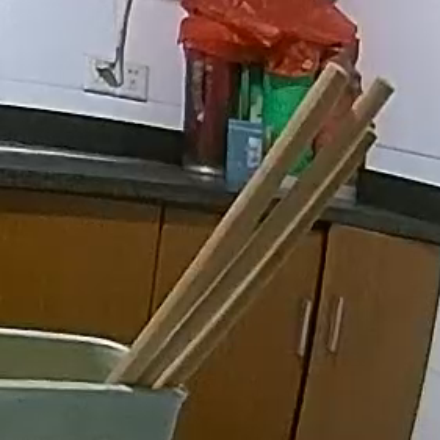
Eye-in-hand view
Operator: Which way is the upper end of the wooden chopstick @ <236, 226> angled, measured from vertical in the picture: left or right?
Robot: right
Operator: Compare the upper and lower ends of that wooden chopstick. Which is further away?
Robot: lower
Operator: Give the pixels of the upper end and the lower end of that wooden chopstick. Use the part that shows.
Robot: <344, 67> and <119, 383>
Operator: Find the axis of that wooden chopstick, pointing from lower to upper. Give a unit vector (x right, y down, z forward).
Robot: x=0.57, y=-0.76, z=-0.30
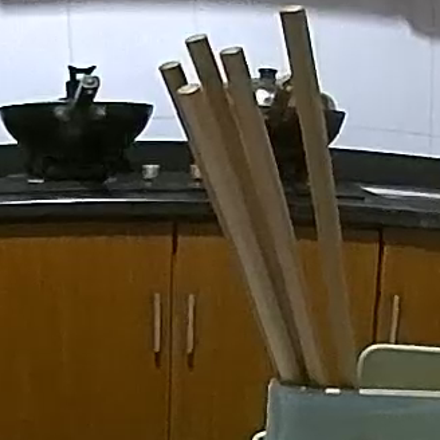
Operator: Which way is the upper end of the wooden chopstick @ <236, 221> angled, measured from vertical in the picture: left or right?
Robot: left
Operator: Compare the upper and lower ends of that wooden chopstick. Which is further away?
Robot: lower
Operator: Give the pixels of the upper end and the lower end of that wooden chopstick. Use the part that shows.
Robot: <176, 60> and <291, 385>
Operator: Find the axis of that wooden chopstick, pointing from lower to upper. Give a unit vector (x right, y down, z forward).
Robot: x=-0.30, y=-0.87, z=-0.40
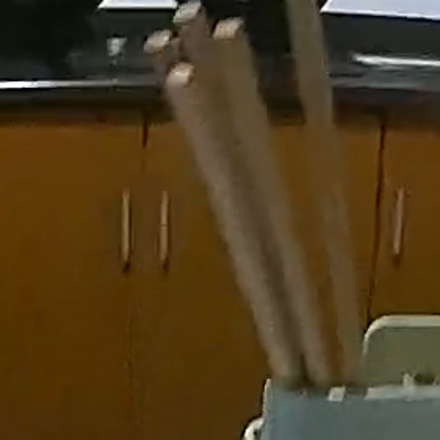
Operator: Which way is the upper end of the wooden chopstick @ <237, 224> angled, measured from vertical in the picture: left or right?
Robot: left
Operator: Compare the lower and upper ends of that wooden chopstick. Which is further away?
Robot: lower
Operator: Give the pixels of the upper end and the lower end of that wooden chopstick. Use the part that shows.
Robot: <180, 64> and <290, 386>
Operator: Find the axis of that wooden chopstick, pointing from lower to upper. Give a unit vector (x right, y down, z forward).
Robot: x=-0.28, y=-0.80, z=-0.52
